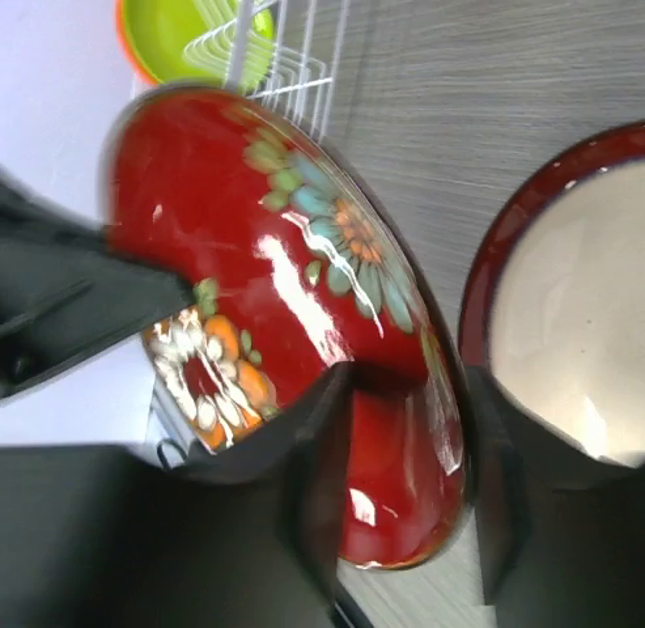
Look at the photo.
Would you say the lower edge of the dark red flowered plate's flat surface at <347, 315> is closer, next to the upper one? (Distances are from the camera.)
No
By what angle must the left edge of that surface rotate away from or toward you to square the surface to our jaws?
Turn it toward me by 31 degrees
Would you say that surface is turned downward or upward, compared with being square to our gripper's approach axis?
Upward
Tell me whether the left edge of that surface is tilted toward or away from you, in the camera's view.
Away from me
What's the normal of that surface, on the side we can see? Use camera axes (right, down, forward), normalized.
(-0.66, 0.28, -0.70)
